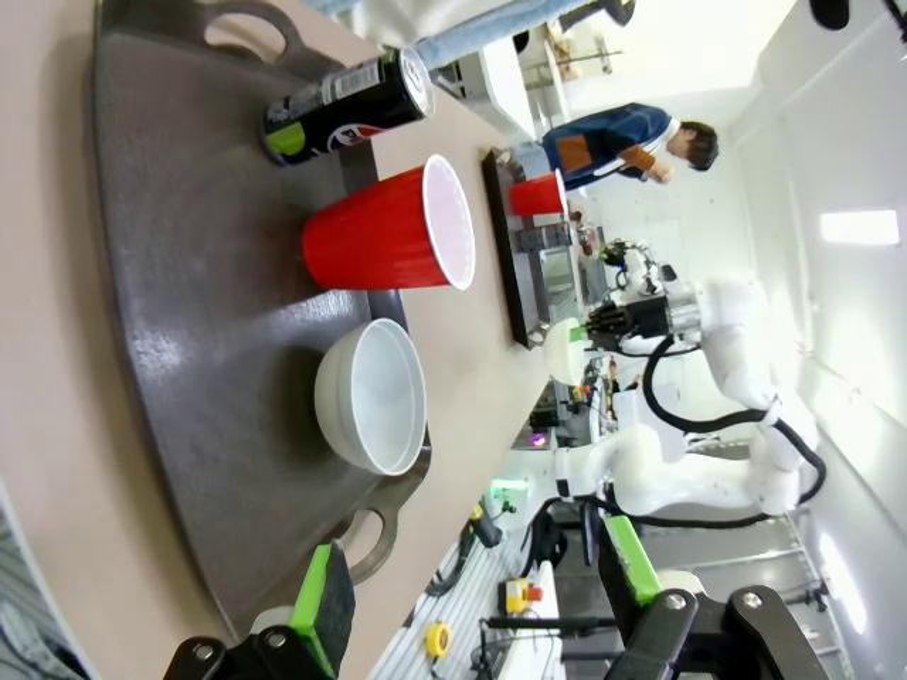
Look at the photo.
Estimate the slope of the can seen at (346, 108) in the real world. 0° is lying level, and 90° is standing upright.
85°
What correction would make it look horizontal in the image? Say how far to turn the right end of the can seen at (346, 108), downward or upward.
Turn it down by 22°
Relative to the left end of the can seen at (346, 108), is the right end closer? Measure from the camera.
Yep
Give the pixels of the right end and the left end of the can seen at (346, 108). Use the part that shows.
(430, 77) and (264, 144)
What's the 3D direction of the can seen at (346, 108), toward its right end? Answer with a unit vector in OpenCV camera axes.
[0.93, -0.19, -0.31]
